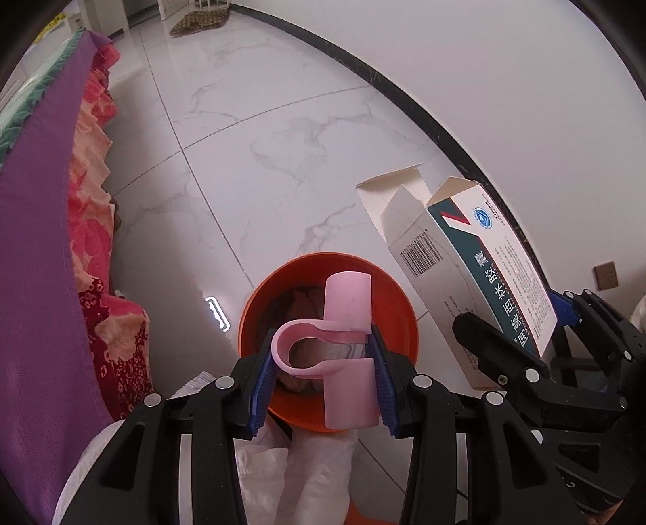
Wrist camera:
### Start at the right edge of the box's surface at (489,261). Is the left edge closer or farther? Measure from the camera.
closer

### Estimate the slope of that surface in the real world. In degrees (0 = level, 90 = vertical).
7 degrees

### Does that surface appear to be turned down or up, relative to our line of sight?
up

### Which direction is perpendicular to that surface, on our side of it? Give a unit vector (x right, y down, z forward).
[0.18, -0.39, -0.90]

